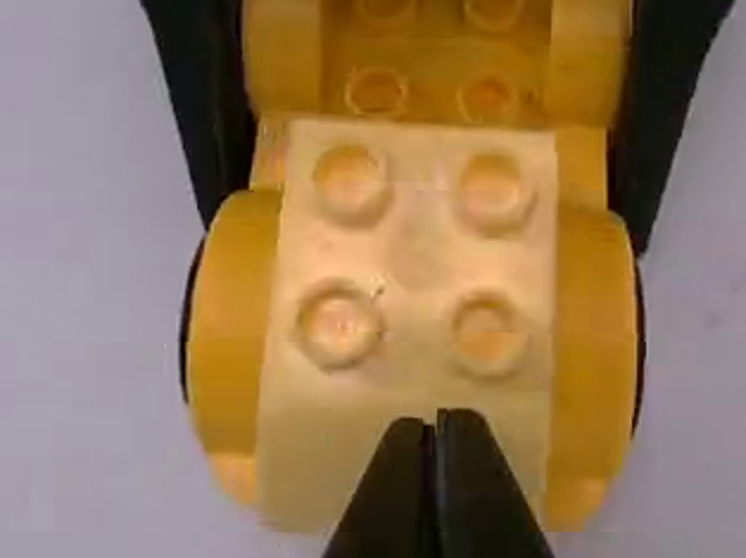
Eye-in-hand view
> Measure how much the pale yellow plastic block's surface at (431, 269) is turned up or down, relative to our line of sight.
3° up
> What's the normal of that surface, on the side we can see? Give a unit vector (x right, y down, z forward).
x=-0.04, y=-0.04, z=-1.00
